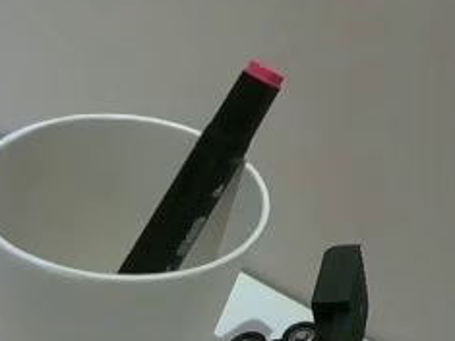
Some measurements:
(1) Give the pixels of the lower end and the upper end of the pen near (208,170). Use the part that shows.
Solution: (143,282) and (267,67)
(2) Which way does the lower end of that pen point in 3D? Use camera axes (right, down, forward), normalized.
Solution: x=-0.47, y=0.88, z=0.10
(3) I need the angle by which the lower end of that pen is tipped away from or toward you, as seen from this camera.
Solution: 7 deg away
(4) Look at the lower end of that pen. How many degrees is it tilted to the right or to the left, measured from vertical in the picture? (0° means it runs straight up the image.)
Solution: 30 deg left
